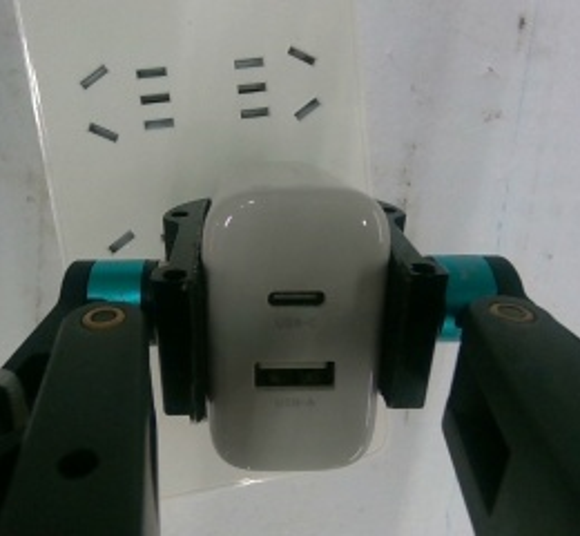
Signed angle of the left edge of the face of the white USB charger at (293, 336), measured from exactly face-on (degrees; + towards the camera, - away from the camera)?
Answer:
5
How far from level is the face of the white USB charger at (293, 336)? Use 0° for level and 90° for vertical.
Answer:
12°.
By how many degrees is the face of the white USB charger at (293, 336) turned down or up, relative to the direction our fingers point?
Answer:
Up by 2°.
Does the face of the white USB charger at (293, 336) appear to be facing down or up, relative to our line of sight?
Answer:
Down.
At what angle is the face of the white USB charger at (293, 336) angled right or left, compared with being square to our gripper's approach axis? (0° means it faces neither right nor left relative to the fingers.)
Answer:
Left by 1°.
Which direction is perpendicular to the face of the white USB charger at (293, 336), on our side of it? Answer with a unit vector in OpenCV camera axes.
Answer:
x=0.08, y=0.28, z=-0.96
